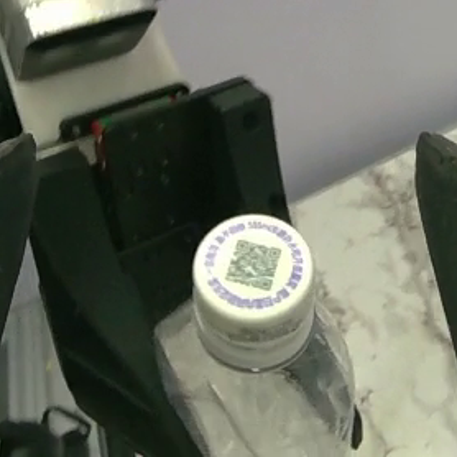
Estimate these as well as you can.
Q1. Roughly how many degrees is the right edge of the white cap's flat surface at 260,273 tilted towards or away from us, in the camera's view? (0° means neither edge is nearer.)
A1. towards by 3°

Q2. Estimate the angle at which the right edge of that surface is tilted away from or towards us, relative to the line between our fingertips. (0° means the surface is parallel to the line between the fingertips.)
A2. towards by 2°

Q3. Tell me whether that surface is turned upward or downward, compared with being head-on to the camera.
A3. up

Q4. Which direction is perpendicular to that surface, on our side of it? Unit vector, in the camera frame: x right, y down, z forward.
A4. x=-0.08, y=-0.49, z=-0.87

